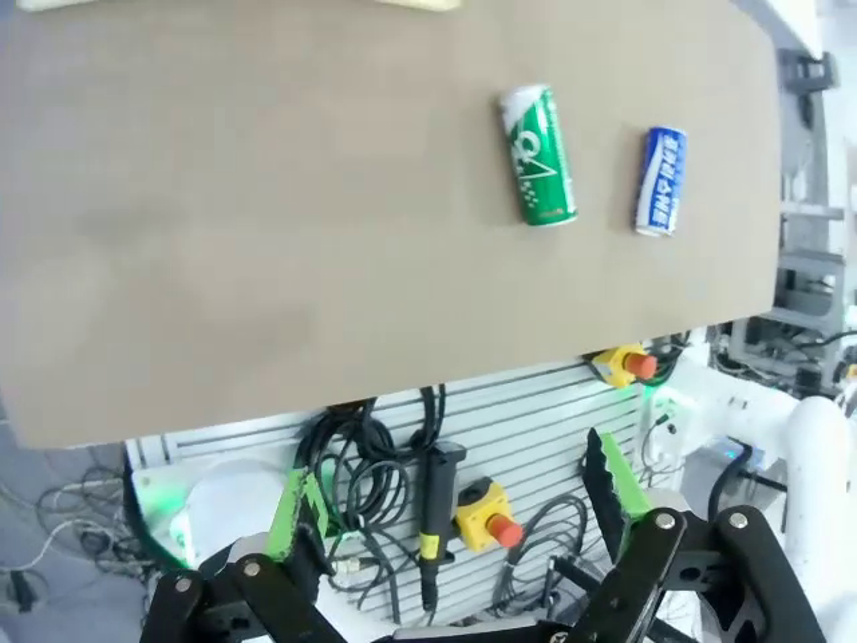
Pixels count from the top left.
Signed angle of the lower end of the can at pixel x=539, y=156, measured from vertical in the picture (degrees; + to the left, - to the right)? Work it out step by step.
Ends: lower x=555, y=225; upper x=522, y=87
Result: -13
